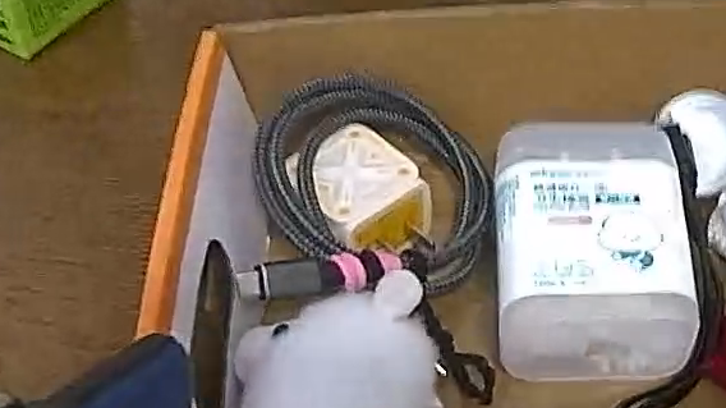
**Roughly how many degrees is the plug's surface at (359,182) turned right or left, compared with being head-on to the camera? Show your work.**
Normal (right, down, forward): x=-0.06, y=-0.67, z=-0.74
Result: left by 5 deg

